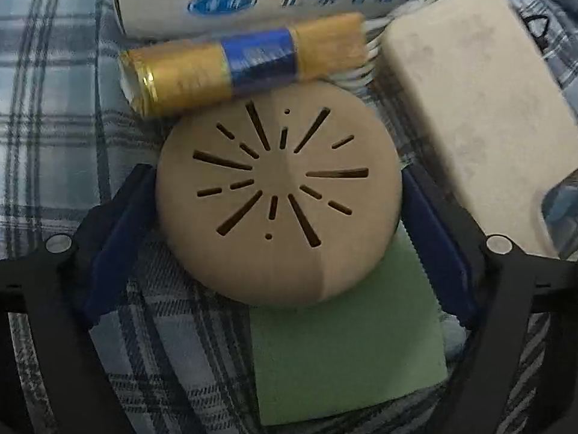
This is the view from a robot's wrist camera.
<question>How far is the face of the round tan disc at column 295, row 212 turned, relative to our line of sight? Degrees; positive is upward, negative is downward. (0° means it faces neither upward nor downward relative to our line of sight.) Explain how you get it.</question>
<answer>Normal (right, down, forward): [0.01, -0.29, -0.96]
Result: 17</answer>
